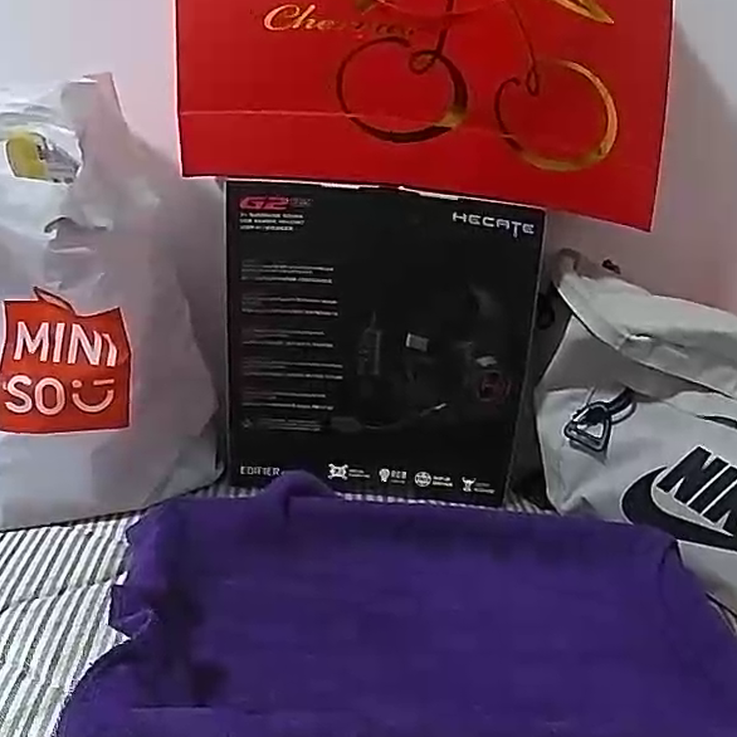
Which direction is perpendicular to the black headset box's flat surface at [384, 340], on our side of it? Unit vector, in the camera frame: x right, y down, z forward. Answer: (0.06, 0.29, -0.96)
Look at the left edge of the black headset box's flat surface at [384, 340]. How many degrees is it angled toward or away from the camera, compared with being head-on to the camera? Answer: 5 deg toward
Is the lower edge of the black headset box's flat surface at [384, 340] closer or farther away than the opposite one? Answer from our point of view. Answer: farther away
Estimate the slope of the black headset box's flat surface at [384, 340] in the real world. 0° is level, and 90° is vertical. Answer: 90 deg
